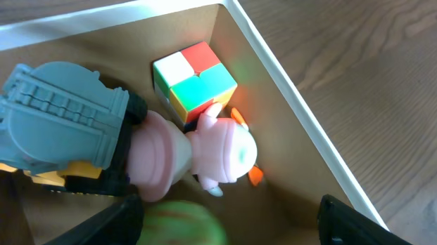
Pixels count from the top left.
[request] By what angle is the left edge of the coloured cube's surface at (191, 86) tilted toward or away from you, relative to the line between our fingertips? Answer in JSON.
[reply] {"direction": "toward", "degrees": 14}
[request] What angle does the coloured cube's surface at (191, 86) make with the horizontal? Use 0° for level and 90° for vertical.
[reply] 2°
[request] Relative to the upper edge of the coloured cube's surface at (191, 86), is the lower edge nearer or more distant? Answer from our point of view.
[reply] nearer
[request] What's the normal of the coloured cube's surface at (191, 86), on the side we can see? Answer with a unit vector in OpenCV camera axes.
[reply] [0.20, -0.32, -0.92]
